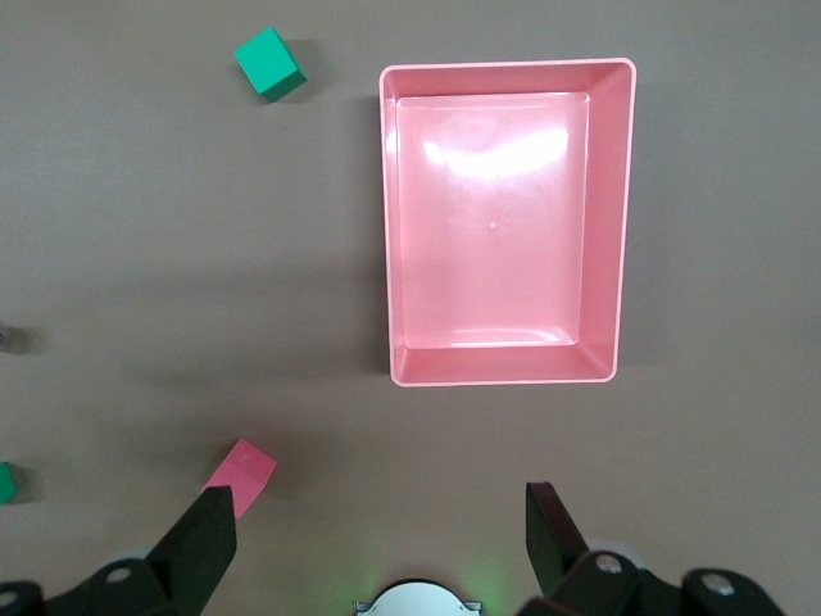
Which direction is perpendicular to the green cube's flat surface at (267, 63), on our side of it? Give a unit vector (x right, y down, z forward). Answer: [-0.03, 0.25, -0.97]
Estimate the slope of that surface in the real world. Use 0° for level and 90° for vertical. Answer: 1°
